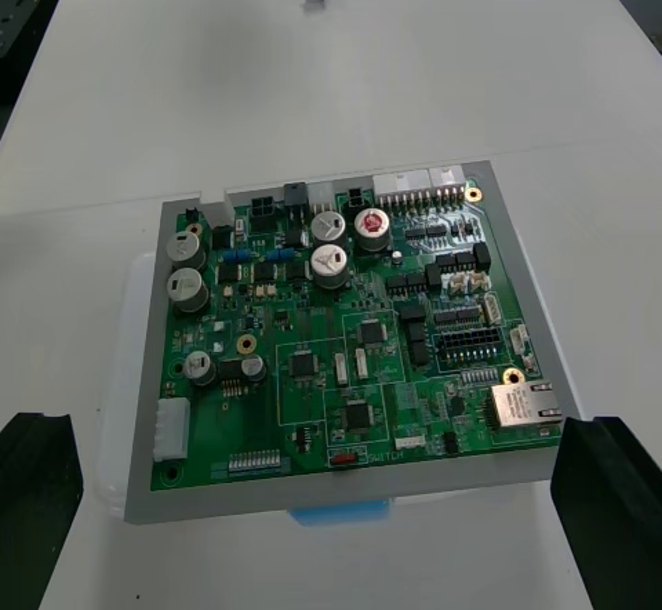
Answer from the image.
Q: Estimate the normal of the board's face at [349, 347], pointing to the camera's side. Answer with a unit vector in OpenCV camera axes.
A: (-0.10, -0.40, -0.91)
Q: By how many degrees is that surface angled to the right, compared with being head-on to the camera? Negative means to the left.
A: -5
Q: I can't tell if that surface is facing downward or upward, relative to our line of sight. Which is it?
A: Up
